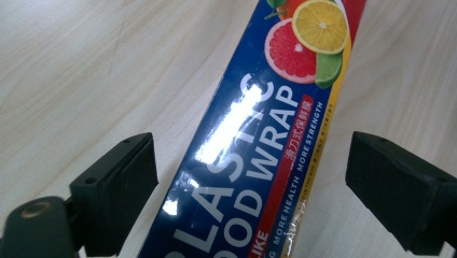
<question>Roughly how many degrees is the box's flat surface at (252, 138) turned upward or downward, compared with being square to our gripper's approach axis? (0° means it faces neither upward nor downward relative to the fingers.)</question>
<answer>32° upward</answer>
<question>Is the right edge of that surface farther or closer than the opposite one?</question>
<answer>farther</answer>
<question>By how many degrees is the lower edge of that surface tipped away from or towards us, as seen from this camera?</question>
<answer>13° towards us</answer>
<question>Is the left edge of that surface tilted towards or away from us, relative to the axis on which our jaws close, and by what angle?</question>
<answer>5° towards us</answer>
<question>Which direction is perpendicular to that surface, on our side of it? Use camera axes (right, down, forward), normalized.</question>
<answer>(0.09, -0.25, -0.96)</answer>
